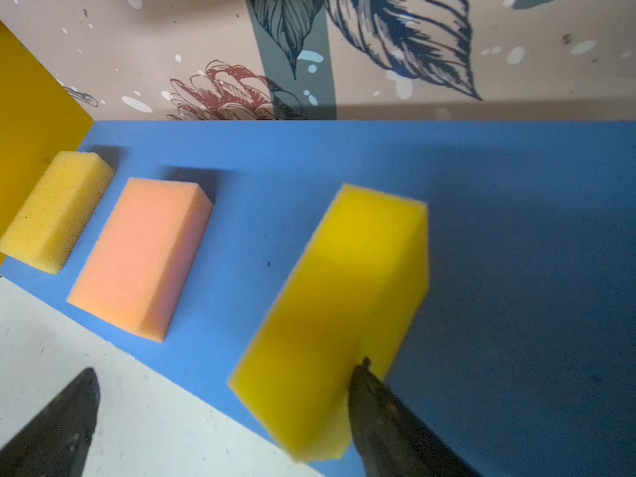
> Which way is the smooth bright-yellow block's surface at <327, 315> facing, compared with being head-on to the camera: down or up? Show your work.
Normal (right, down, forward): (-0.06, -0.45, -0.89)
Result: Up
